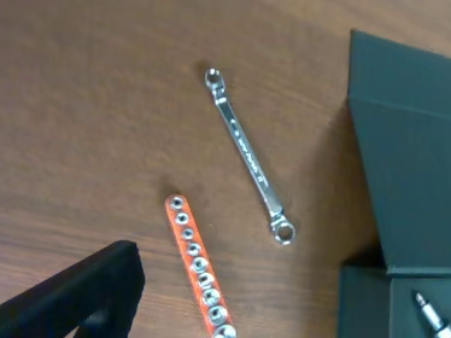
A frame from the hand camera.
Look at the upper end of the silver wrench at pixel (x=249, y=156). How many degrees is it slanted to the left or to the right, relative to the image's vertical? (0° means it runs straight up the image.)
to the left by 26 deg

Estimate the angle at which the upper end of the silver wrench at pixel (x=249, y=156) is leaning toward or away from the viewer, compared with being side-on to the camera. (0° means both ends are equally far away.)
away from the viewer by 5 deg

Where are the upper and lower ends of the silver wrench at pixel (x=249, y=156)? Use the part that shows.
(x=206, y=69) and (x=291, y=242)

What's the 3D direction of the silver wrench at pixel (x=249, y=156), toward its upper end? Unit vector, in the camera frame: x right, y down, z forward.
(-0.43, -0.90, 0.08)

